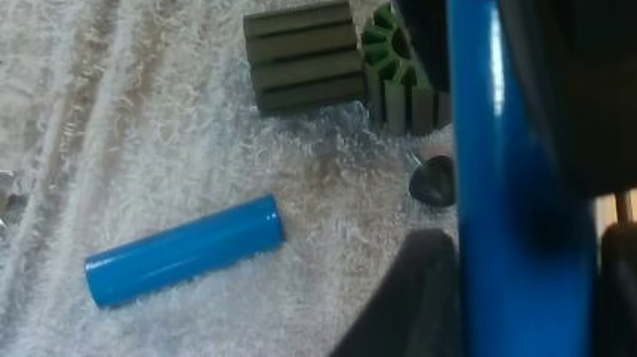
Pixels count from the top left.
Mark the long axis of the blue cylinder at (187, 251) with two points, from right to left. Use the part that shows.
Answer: (279, 217) and (89, 287)
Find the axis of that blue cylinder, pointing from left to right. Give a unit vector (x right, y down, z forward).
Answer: (0.95, -0.32, 0.04)
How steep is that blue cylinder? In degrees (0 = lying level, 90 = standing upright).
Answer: 1°
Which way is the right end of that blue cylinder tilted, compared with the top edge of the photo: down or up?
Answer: up
